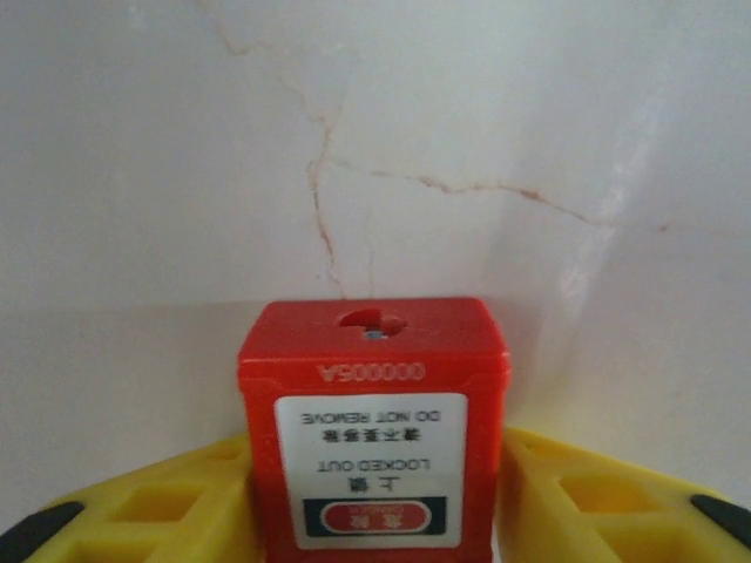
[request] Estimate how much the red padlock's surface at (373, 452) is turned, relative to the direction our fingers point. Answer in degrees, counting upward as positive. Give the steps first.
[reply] Normal (right, down, forward): [-0.02, 0.36, -0.93]
Fingers: [0.01, -0.43, 0.90]
Result: 5
